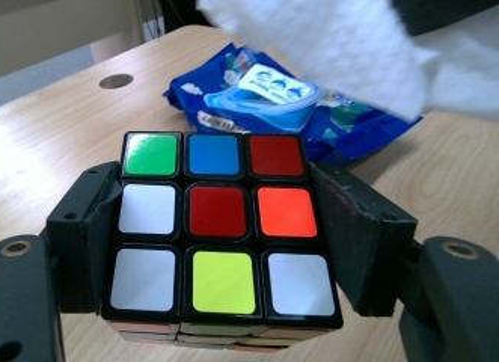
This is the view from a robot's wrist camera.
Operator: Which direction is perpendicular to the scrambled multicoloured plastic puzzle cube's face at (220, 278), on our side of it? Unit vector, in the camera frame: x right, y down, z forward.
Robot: x=0.16, y=-0.50, z=-0.85
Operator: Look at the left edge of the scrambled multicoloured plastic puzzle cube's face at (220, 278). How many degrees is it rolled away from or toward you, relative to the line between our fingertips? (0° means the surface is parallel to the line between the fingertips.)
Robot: 1° away
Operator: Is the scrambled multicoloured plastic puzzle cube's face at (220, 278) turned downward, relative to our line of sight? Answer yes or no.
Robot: no
